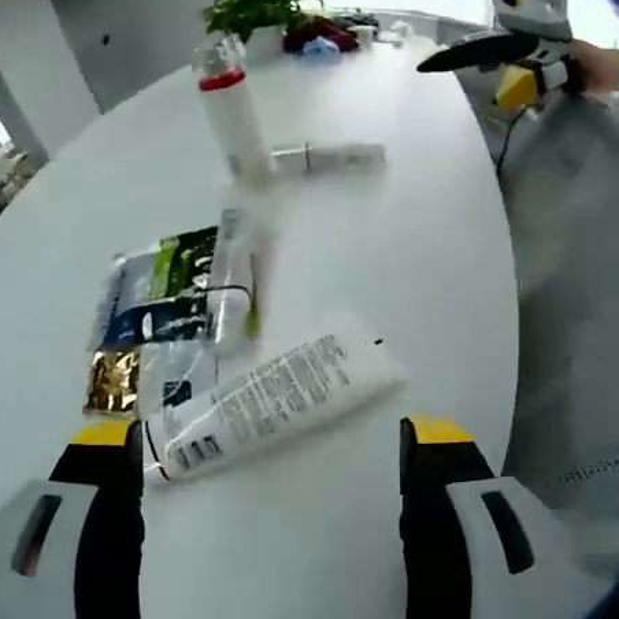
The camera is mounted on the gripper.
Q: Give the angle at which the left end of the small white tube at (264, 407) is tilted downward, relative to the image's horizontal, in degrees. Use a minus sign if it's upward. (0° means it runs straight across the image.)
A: 25
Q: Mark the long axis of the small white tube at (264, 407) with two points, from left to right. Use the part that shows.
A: (135, 457) and (388, 342)
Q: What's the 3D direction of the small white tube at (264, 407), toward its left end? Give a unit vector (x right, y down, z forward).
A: (-0.88, 0.42, -0.25)
